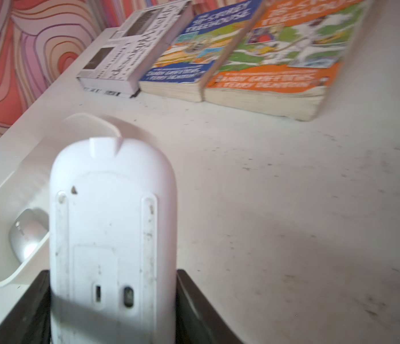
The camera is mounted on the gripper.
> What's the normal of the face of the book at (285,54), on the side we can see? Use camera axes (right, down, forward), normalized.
x=-0.20, y=-0.56, z=-0.80
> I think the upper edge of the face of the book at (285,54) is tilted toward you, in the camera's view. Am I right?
No
